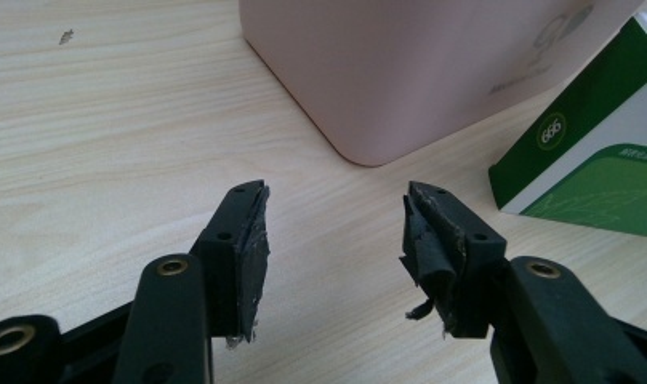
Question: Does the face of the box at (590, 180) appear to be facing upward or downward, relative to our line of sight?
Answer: Downward.

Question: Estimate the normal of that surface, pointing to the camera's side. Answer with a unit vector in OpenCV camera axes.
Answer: (-0.11, 0.82, -0.56)

